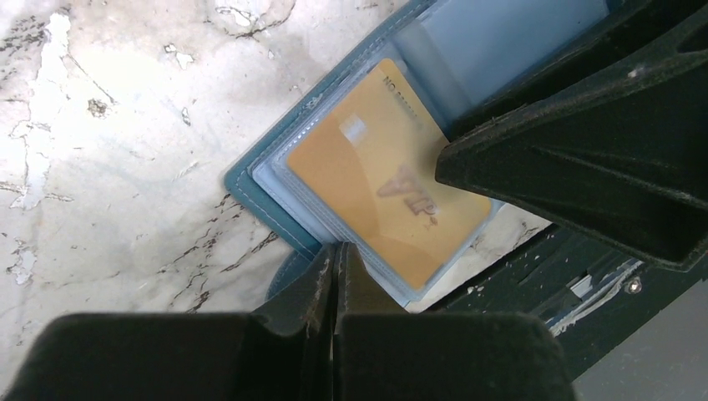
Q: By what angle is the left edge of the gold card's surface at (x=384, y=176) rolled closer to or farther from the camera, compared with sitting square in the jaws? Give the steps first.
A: Normal (right, down, forward): (0.32, 0.26, -0.91)
Line between the fingertips: (1.00, 0.00, 0.00)
Result: 18° closer
